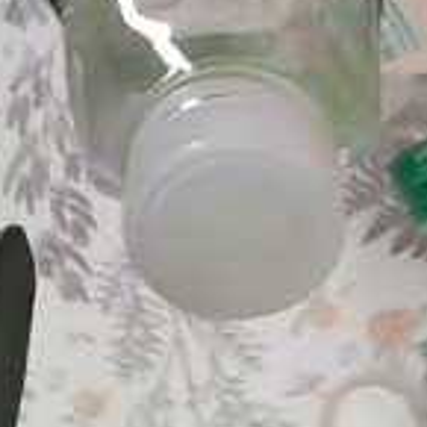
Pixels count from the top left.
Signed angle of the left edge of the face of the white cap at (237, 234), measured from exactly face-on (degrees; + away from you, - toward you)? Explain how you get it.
Normal (right, down, forward): [0.01, 0.51, -0.86]
Result: -2
